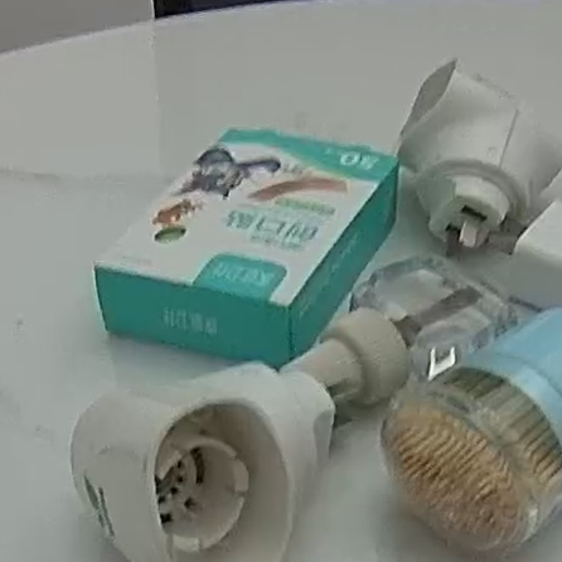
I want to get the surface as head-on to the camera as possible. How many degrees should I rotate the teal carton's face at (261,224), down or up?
turn it down by 56°
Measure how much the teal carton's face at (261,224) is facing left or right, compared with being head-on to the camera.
left by 5°
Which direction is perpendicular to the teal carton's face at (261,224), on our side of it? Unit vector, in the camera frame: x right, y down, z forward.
x=-0.04, y=-0.79, z=-0.61
